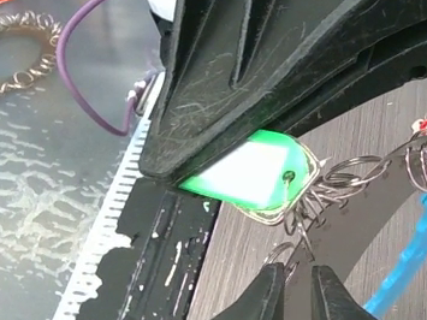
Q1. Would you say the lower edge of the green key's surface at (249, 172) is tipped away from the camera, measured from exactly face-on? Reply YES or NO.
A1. NO

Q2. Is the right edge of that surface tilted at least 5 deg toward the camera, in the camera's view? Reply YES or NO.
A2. YES

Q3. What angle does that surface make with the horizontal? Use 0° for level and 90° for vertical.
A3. 21 deg.

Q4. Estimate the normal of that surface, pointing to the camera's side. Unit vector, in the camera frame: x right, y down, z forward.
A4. x=-0.48, y=-0.36, z=-0.80

